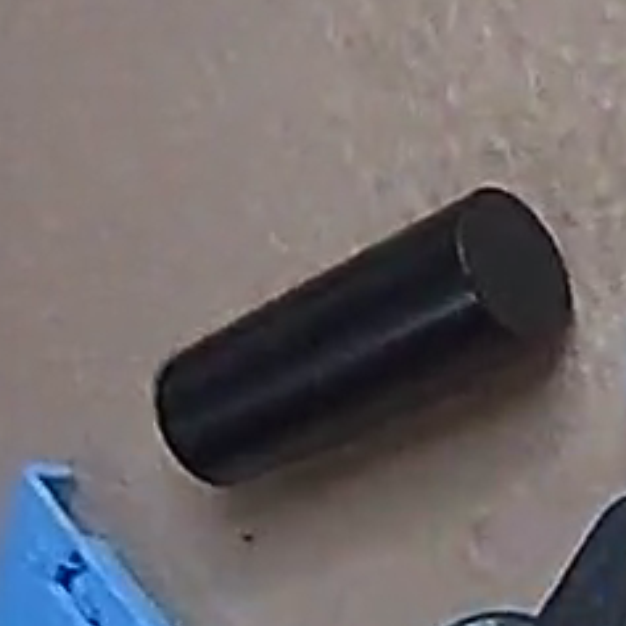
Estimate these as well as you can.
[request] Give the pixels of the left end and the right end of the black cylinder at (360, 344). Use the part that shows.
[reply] (163, 441) and (560, 247)
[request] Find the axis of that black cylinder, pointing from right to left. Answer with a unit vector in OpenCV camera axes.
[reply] x=-0.67, y=0.34, z=0.66
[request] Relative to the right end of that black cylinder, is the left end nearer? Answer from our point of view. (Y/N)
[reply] N
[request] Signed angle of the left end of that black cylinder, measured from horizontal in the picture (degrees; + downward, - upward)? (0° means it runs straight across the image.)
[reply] 26
